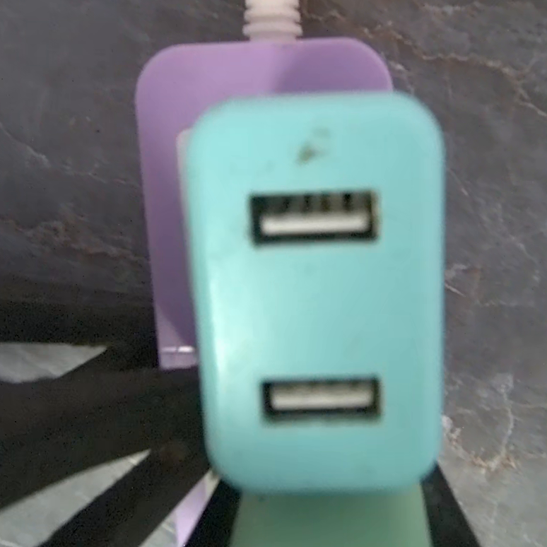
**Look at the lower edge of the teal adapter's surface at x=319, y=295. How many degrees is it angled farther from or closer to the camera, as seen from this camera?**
Farther from the camera by 19 degrees

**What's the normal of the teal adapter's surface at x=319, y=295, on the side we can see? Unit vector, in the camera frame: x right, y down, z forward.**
x=-0.14, y=0.29, z=-0.95

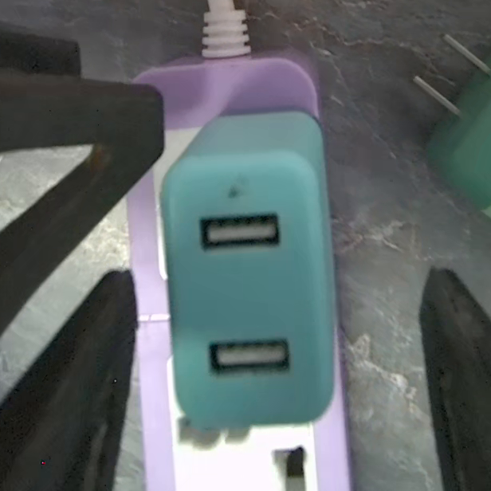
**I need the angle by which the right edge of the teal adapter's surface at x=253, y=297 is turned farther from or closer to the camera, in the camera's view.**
Closer to the camera by 6 degrees

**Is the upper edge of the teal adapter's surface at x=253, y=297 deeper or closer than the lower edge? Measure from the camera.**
Closer

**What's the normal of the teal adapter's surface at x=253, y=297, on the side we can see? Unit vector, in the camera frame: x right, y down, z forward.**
x=-0.11, y=0.35, z=-0.93

